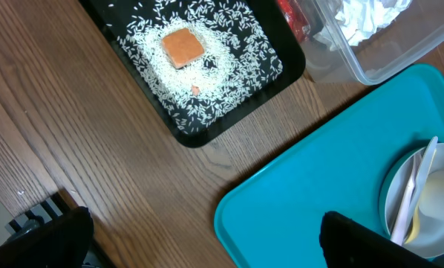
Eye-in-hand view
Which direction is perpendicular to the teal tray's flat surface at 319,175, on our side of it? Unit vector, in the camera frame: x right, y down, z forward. [0.23, 0.10, -0.97]
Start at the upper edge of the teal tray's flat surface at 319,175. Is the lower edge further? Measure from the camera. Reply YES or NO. YES
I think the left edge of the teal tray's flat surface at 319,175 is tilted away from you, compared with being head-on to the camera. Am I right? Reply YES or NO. NO
